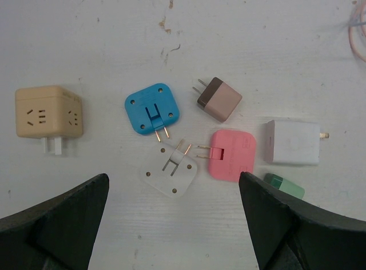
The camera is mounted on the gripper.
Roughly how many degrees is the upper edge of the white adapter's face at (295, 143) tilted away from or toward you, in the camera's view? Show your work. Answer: Normal (right, down, forward): x=-0.05, y=-0.09, z=-0.99
Result: 3° away.
